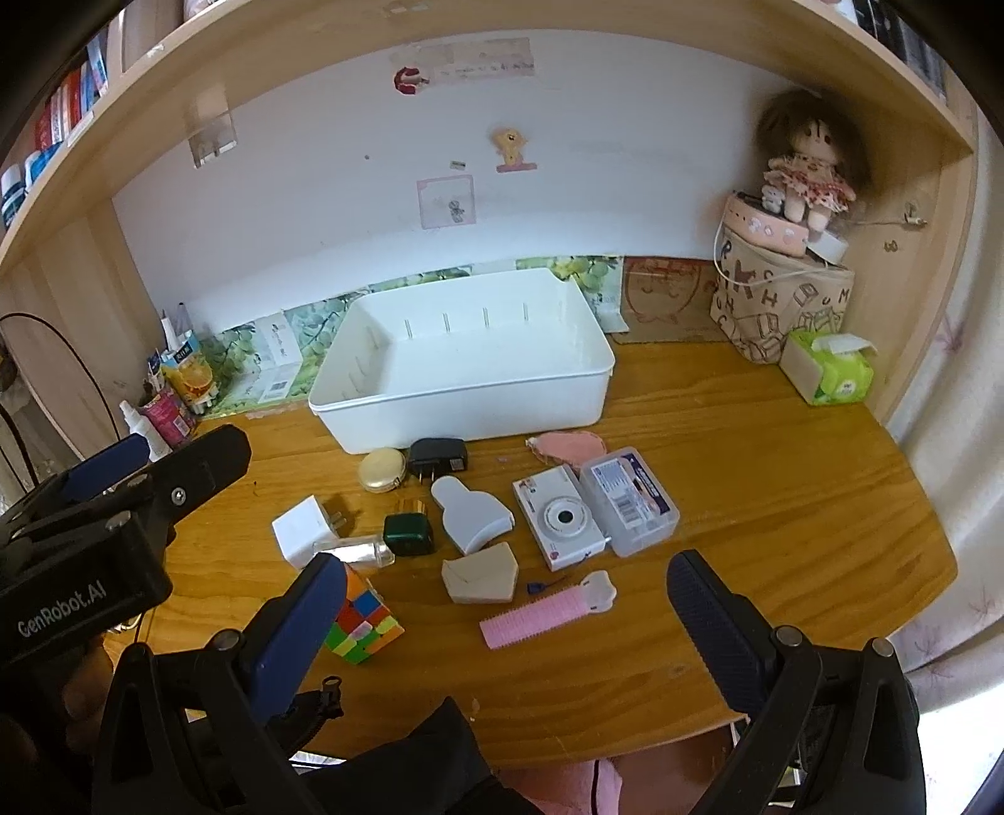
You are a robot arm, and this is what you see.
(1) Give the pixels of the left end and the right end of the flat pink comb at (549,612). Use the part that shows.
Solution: (483,637) and (615,584)
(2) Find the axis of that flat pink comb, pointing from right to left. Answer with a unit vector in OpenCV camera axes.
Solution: x=-0.94, y=0.32, z=-0.14
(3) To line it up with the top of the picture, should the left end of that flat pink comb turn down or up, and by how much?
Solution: Turn it 22° up
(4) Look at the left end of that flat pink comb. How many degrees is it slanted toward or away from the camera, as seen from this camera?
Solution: 4° toward
